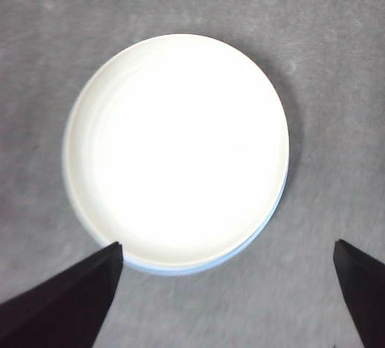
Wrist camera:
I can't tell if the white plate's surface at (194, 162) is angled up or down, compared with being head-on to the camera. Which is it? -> up
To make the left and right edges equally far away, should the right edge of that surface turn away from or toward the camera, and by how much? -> turn it away from the camera by 14 degrees
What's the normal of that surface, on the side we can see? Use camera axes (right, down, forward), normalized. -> (-0.25, -0.17, -0.95)
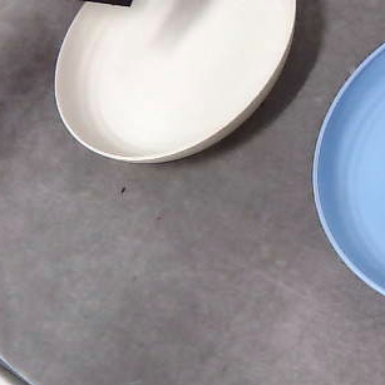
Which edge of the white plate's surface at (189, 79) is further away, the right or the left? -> left
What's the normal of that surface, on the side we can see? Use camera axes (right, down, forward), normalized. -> (-0.50, -0.47, -0.73)
